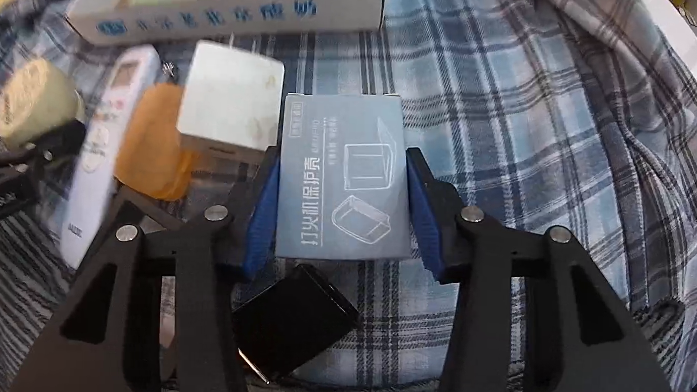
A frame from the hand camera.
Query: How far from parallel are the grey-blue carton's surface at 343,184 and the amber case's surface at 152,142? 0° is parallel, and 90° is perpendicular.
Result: 4 deg
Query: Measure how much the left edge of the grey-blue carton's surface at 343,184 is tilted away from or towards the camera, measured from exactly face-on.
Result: 0 deg
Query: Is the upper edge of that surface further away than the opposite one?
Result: yes
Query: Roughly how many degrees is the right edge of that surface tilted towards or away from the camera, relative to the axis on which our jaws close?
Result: 1 deg towards
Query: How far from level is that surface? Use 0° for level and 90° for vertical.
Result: 5 deg
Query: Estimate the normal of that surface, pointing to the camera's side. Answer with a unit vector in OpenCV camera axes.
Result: x=0.02, y=-0.15, z=-0.99
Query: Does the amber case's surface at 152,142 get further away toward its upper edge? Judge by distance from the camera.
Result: yes
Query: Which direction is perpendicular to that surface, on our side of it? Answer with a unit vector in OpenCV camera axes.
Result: x=-0.05, y=-0.19, z=-0.98
